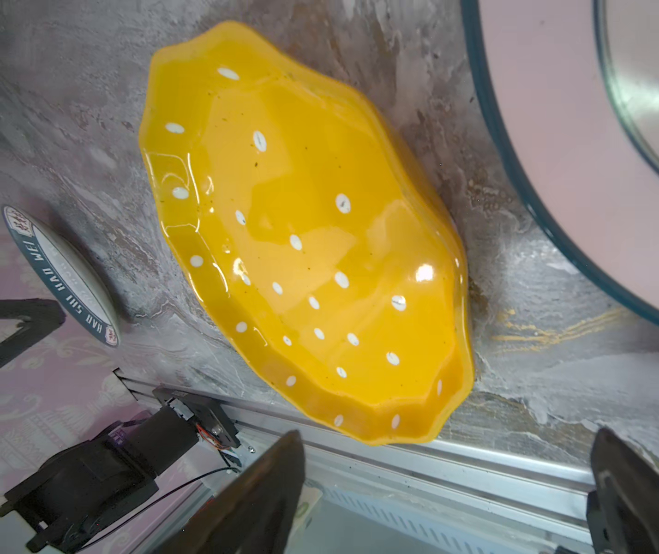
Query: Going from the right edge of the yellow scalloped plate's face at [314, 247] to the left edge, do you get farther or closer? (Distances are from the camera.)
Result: Farther.
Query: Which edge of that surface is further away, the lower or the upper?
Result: The lower edge.
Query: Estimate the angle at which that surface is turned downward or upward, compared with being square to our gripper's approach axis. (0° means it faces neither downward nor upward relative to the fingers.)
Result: Downward by 4 degrees.
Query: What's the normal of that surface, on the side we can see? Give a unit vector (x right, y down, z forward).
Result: x=-0.68, y=0.47, z=-0.56
